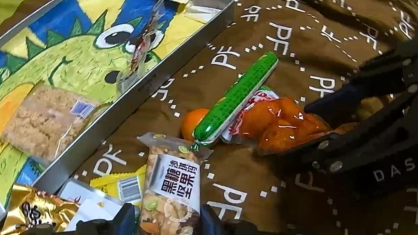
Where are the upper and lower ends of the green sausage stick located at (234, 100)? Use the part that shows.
(275, 54) and (192, 146)
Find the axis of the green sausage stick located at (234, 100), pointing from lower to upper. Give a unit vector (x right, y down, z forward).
(0.57, -0.61, 0.55)
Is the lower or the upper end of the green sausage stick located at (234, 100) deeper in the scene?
upper
